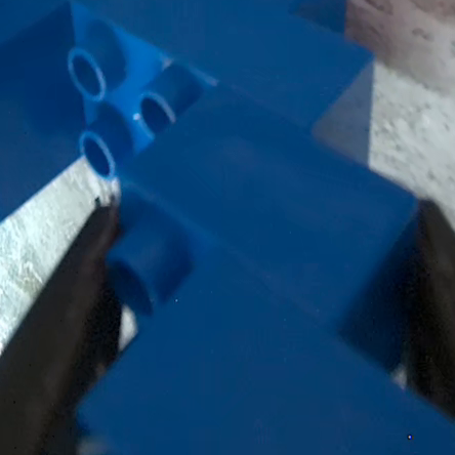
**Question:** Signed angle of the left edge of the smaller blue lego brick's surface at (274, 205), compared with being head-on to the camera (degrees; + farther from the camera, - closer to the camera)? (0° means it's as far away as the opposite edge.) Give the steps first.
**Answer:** Normal (right, down, forward): [0.01, -0.56, -0.83]
Result: -3

